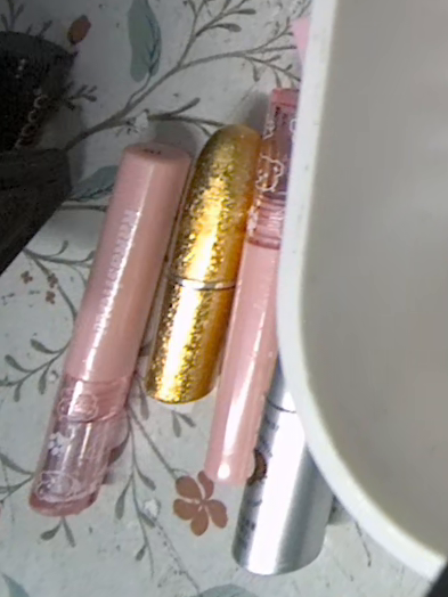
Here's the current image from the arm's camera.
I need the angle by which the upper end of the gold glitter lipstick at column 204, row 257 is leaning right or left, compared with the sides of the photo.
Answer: right by 13 degrees
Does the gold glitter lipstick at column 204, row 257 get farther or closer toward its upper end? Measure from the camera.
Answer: closer
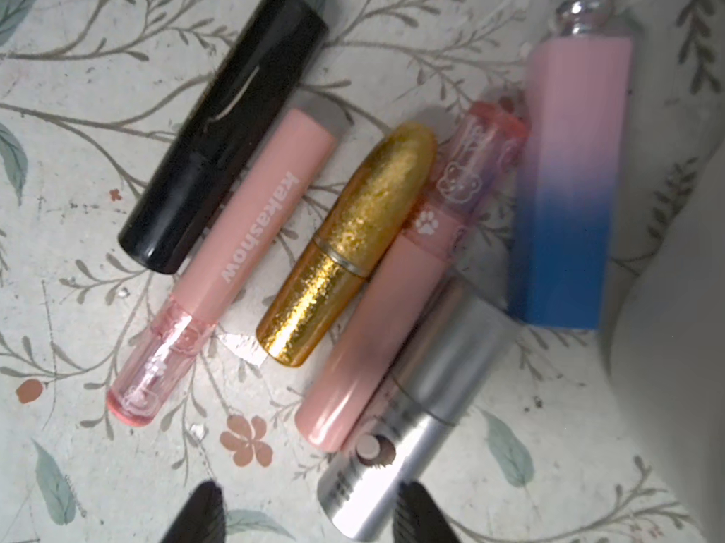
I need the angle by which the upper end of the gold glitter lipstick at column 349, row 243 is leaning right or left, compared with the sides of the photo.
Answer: right by 33 degrees
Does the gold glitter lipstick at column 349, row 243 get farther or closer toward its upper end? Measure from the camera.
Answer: closer
